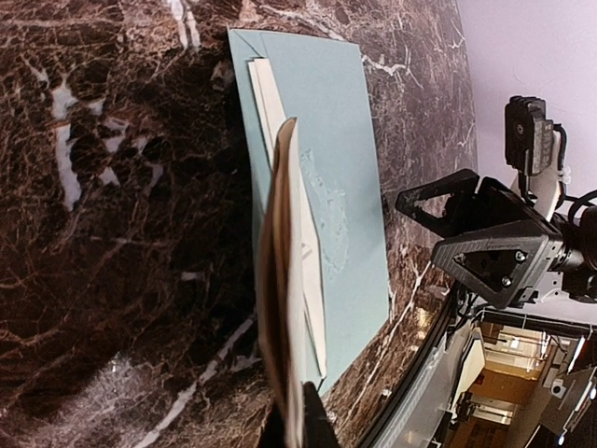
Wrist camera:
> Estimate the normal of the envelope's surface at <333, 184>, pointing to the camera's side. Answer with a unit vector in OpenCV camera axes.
[0.77, 0.08, -0.63]
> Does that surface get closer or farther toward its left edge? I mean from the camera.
closer
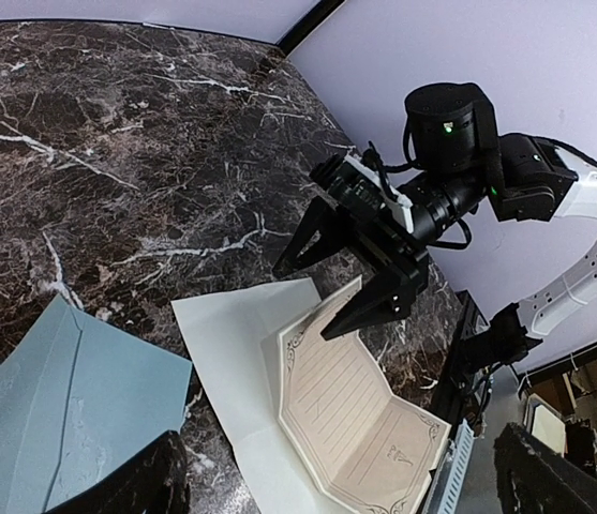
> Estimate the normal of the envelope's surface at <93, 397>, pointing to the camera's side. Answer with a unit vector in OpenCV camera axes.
[0.64, -0.46, -0.61]
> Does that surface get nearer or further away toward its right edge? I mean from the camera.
further away
